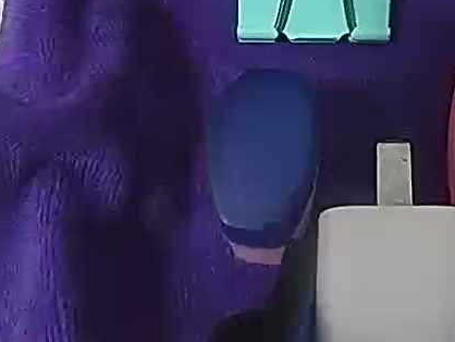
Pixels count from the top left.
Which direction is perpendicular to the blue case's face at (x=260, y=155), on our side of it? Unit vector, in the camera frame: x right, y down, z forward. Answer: (-0.05, -0.36, -0.93)
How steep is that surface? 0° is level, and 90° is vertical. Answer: 3°
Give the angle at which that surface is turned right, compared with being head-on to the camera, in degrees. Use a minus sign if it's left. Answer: 0
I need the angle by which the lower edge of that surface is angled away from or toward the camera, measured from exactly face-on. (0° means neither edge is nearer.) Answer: 22° toward
